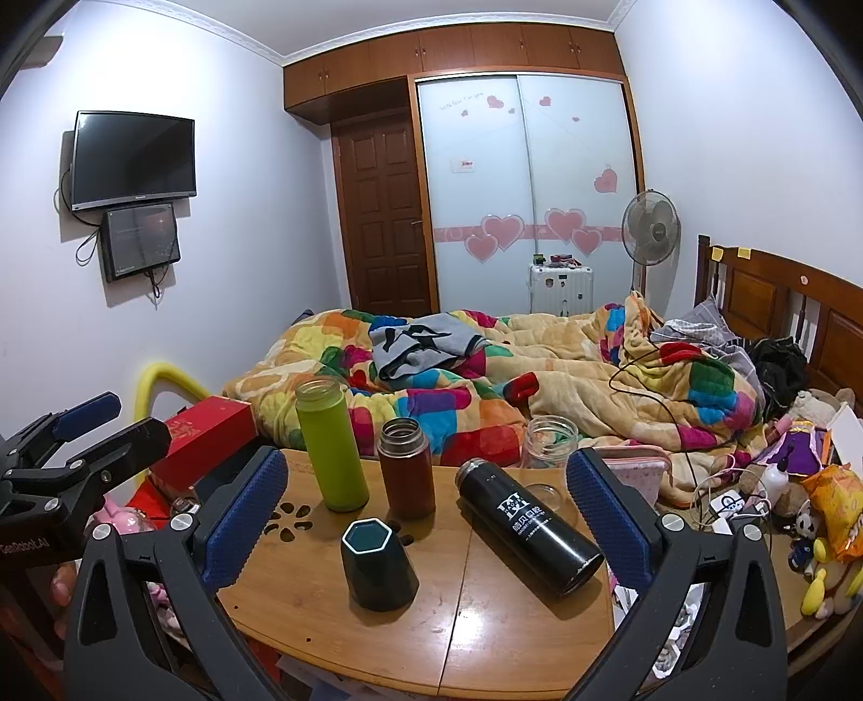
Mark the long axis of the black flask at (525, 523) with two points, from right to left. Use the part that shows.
(587, 580) and (464, 462)
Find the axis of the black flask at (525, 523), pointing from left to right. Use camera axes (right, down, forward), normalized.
(0.45, 0.28, -0.84)
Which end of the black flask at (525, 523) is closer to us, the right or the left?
the right end
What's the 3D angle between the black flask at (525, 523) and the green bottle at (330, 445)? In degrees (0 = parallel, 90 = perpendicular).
87°
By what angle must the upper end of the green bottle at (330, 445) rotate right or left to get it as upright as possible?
turn it right by 1°
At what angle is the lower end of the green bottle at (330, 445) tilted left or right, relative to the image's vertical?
right by 16°
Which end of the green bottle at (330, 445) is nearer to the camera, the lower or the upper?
the upper end
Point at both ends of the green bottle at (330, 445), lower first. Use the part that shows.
(350, 511) and (313, 378)
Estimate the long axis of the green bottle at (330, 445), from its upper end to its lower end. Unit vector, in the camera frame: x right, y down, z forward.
(0.09, 0.95, 0.31)
